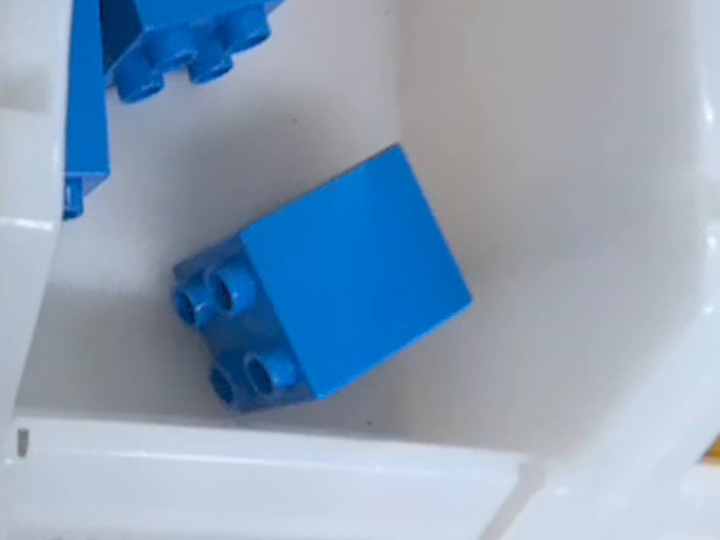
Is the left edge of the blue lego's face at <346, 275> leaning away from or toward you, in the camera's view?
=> Toward.
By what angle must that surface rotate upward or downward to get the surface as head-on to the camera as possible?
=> Turn it 12° down.
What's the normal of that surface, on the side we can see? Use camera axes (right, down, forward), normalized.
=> x=0.50, y=-0.19, z=-0.84
